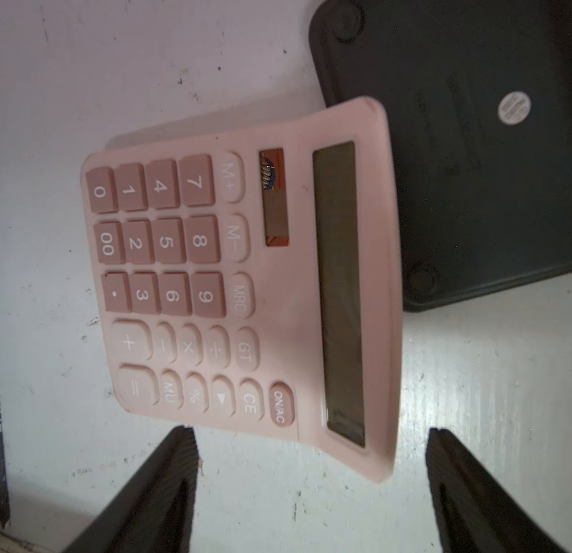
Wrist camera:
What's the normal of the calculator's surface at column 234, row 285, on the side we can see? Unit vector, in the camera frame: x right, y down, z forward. x=-0.41, y=0.18, z=-0.89
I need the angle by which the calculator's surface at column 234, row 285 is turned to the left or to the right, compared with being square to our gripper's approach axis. 18° to the left.
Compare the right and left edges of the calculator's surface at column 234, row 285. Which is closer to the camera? The right edge.
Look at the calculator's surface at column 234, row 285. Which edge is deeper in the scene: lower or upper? The lower edge.
